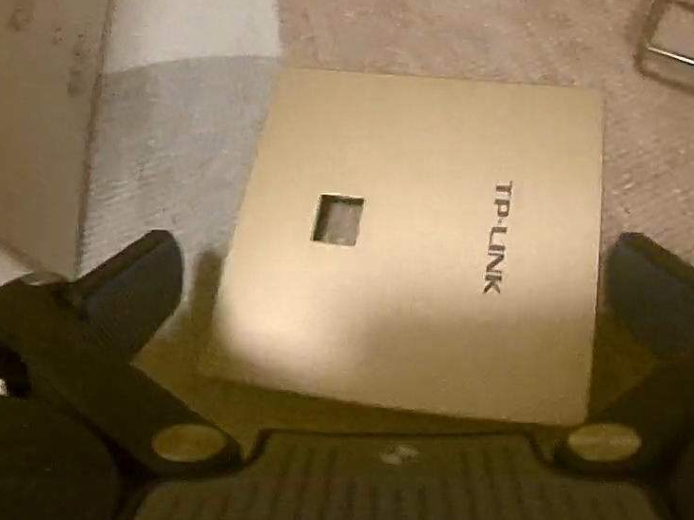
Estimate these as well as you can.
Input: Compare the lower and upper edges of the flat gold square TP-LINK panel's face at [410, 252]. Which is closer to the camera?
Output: Lower.
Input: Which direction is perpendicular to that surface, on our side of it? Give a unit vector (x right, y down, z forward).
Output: x=-0.19, y=-0.33, z=-0.92
